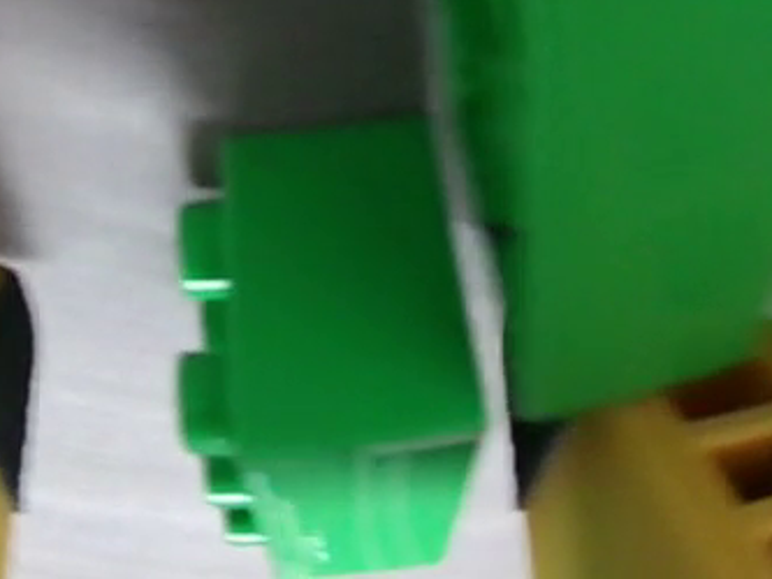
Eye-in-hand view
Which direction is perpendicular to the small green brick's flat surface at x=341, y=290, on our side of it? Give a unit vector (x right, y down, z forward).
[-0.01, -0.47, -0.88]

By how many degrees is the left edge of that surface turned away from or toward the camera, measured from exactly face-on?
away by 3°

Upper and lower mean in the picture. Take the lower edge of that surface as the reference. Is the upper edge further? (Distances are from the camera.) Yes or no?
yes

